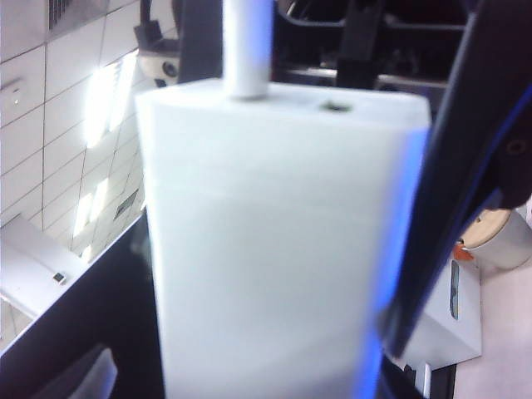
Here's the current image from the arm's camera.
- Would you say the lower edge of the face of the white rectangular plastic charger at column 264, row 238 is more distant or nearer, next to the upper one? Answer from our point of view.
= more distant
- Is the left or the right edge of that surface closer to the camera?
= right
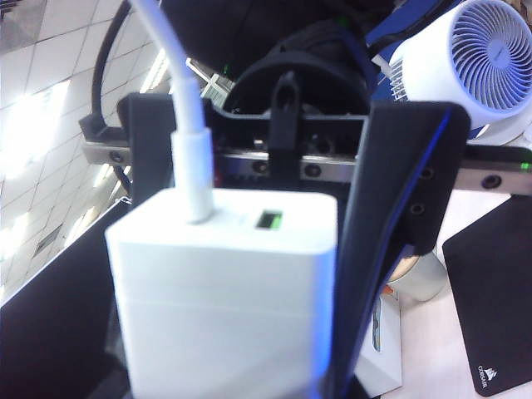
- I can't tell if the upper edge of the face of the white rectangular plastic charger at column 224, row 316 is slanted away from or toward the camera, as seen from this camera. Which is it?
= toward
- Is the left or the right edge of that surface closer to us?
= right
